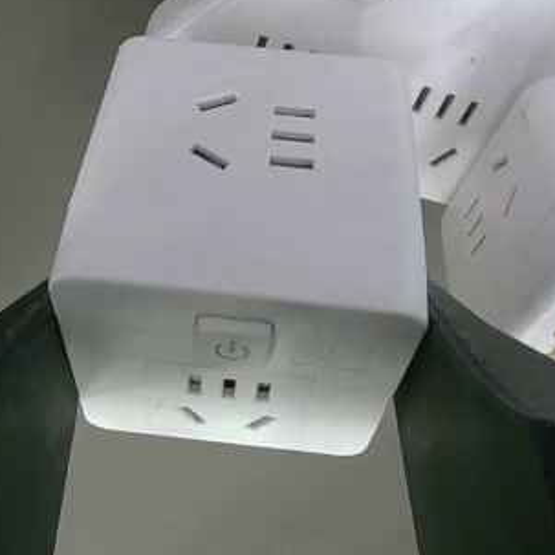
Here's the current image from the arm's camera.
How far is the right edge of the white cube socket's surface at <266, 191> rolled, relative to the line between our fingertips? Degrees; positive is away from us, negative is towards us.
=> 3
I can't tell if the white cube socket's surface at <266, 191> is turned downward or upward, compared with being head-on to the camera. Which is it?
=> Up.
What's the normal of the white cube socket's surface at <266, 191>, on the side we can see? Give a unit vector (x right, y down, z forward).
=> [0.08, -0.57, -0.82]
